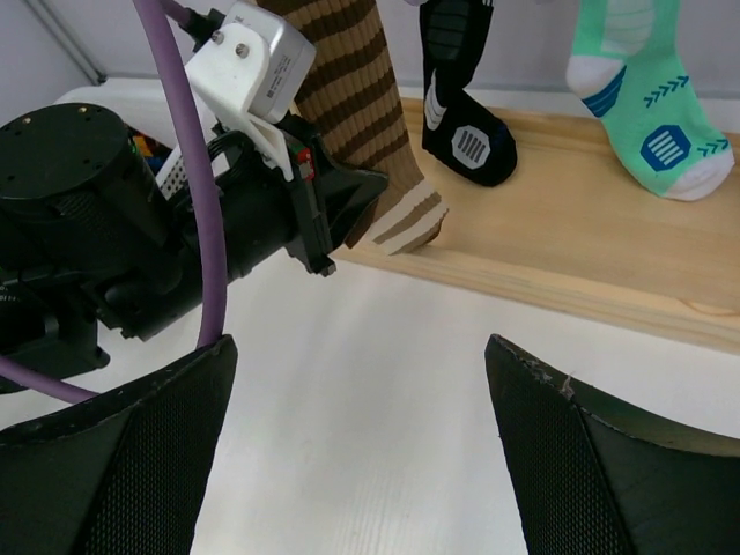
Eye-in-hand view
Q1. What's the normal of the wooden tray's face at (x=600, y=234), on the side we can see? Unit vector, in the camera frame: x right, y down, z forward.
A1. [-0.18, -0.48, -0.86]

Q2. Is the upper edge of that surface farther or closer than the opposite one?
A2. Farther

